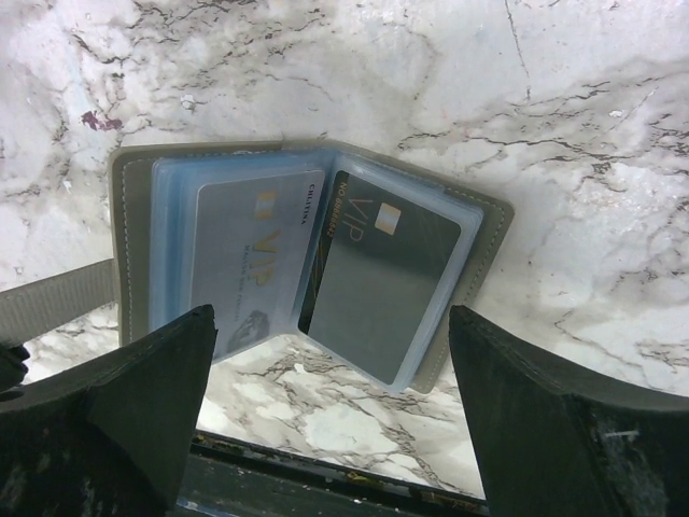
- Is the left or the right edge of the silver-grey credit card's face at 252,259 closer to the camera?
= The left edge.
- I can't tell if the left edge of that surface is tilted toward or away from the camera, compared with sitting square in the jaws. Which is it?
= Toward the camera.
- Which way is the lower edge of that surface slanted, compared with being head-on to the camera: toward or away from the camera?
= Away from the camera.
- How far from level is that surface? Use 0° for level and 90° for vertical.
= 67 deg.
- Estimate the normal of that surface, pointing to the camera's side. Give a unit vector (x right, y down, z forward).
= (0.71, 0.51, -0.48)
